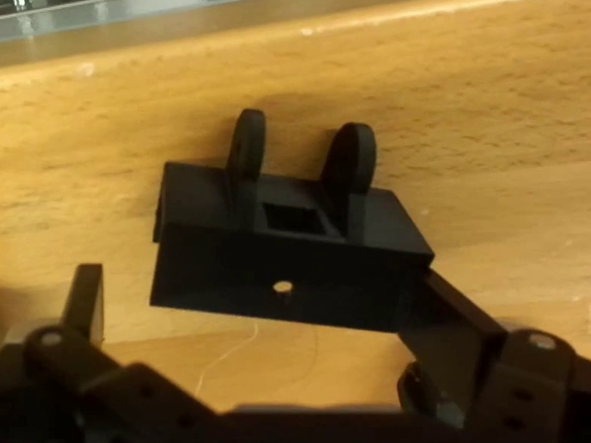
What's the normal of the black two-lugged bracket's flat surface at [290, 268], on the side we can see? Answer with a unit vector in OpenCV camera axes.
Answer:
x=0.17, y=0.49, z=-0.86
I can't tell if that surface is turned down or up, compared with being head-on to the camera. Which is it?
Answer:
Down
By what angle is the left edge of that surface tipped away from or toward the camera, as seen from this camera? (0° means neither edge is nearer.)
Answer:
Toward by 11 degrees
